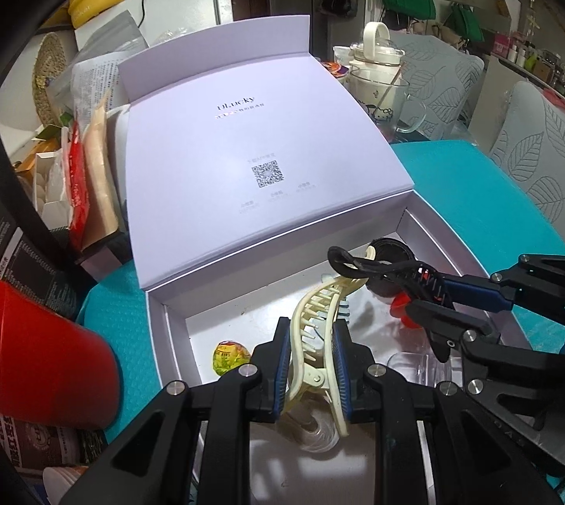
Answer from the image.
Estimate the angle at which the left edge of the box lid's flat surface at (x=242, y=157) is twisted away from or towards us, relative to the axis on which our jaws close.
7° towards us
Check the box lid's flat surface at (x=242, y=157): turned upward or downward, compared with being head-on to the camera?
Upward
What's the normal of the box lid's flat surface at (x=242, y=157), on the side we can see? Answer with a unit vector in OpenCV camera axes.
x=0.02, y=-0.26, z=-0.97
